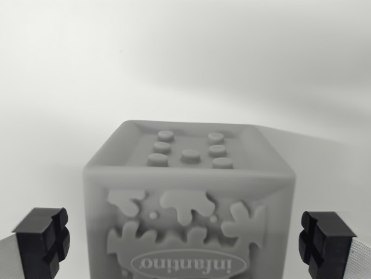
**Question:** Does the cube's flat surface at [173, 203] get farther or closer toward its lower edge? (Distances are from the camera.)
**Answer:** Farther

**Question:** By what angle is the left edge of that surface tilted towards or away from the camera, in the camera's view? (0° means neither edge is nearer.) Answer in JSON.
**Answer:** {"direction": "away", "degrees": 3}

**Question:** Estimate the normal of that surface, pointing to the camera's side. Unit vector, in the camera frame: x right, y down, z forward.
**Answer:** [-0.01, 0.23, -0.97]

